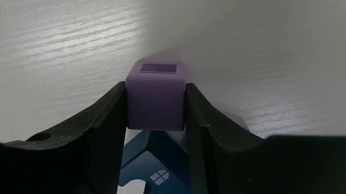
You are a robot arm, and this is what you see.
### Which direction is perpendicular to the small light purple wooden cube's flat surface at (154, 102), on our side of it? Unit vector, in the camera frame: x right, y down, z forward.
x=-0.06, y=0.34, z=-0.94

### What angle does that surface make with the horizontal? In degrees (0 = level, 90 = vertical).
3°.

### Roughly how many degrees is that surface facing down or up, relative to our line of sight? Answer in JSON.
{"direction": "down", "degrees": 21}

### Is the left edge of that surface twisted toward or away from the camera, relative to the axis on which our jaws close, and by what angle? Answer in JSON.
{"direction": "away", "degrees": 4}

